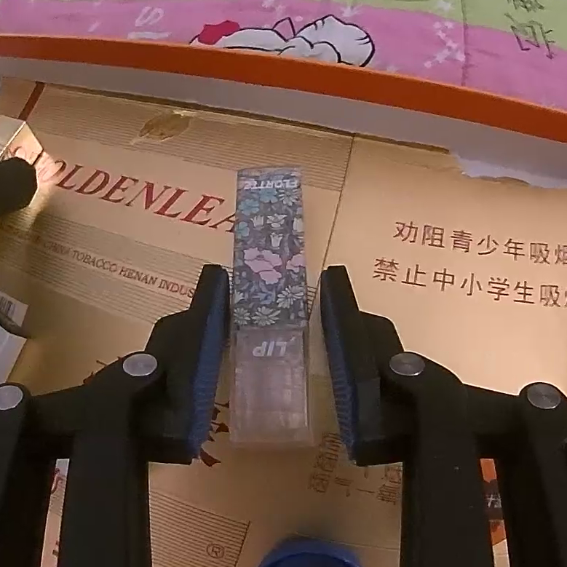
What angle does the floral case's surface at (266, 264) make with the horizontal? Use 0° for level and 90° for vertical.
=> 3°
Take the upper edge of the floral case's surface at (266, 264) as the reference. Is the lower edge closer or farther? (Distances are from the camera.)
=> closer
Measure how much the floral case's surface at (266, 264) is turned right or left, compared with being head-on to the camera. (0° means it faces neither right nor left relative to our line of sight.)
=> 7° left
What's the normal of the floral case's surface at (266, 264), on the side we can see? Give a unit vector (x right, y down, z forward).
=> x=-0.08, y=-0.35, z=-0.93
